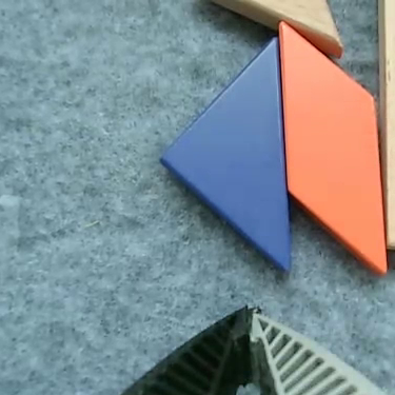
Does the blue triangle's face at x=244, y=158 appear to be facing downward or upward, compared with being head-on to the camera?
up
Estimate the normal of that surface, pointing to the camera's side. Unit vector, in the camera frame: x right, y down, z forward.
(-0.17, -0.21, -0.96)
